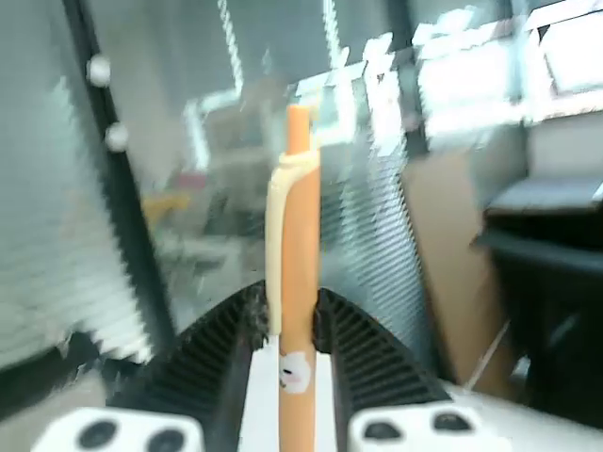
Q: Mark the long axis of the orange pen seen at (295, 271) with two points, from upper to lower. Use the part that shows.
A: (295, 105) and (295, 451)
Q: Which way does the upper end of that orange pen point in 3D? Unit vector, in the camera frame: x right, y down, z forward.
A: (0.00, -0.99, -0.17)
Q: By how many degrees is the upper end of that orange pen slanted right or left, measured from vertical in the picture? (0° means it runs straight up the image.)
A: 0 degrees
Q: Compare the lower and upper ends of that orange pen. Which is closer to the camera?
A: upper
